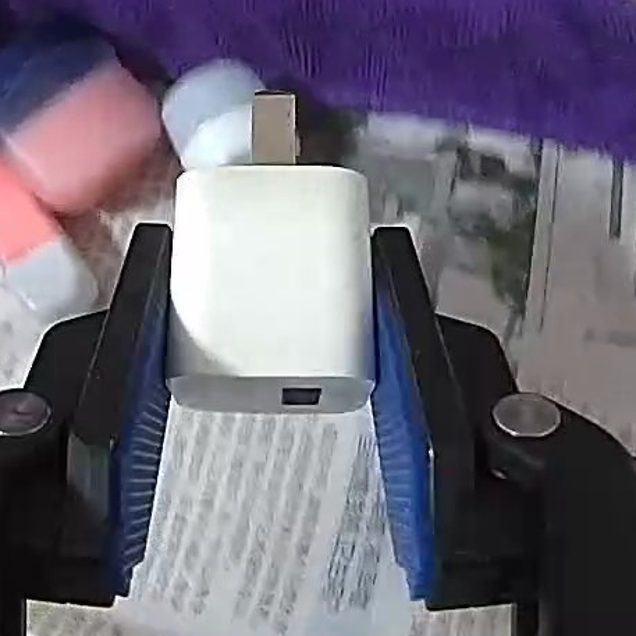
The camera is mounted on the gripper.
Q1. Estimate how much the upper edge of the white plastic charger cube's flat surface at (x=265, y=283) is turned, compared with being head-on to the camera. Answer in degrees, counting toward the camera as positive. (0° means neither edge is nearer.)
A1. -12

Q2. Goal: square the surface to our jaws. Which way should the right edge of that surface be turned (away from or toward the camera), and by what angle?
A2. Turn it 3° away from the camera

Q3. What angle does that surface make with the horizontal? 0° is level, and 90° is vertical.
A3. 8°

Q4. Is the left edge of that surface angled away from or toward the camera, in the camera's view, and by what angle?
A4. 3° away

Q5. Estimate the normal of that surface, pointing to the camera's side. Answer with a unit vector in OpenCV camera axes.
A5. x=0.01, y=-0.17, z=-0.98

